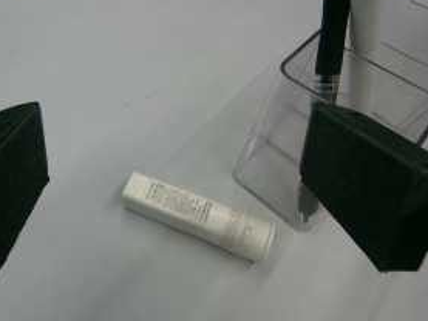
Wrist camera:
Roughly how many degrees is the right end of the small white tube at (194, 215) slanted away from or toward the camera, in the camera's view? 3 deg toward.
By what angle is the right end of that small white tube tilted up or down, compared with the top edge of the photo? 23 deg down.
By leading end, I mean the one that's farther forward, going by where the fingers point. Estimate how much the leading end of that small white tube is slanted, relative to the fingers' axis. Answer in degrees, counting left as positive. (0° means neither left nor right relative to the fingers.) 69
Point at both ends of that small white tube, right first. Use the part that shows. (269, 246) and (125, 186)
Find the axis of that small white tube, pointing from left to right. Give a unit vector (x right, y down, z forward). [0.94, 0.35, -0.06]
